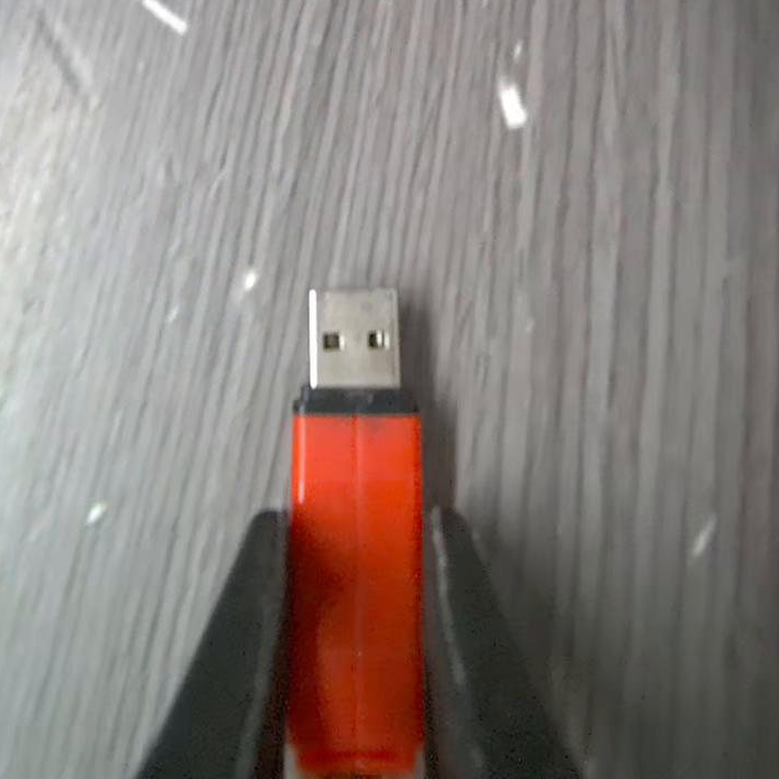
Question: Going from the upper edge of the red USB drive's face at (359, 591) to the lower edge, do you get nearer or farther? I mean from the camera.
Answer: Farther.

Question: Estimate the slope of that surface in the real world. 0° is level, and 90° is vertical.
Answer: 2 degrees.

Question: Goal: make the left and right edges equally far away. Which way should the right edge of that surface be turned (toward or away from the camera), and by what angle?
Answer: Turn it 2 degrees away from the camera.

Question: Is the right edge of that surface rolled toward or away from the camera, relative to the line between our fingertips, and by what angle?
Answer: 1 degree toward.

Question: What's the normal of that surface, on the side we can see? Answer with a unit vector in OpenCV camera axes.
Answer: x=0.01, y=0.08, z=-1.00

